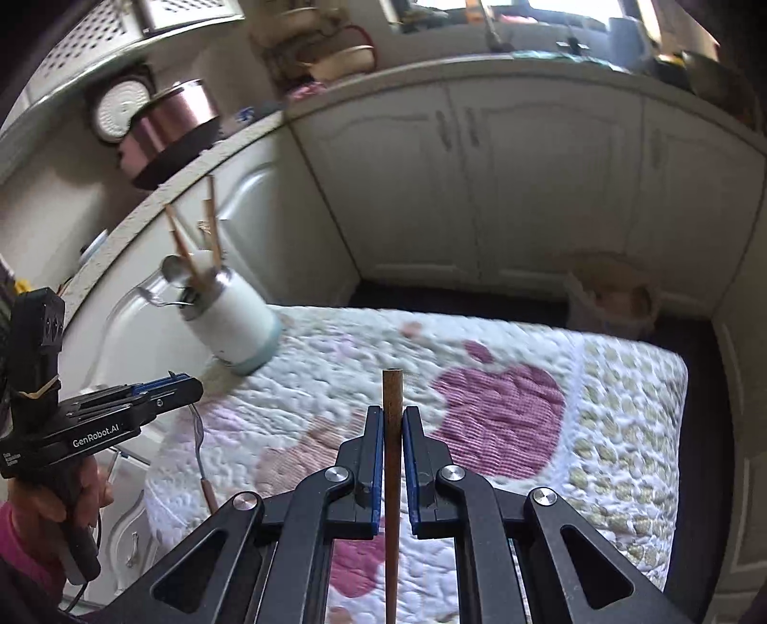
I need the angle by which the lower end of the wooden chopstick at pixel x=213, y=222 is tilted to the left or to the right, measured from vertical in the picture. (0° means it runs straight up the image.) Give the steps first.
Ends: lower x=219, y=269; upper x=209, y=174
Result: 6° to the right.
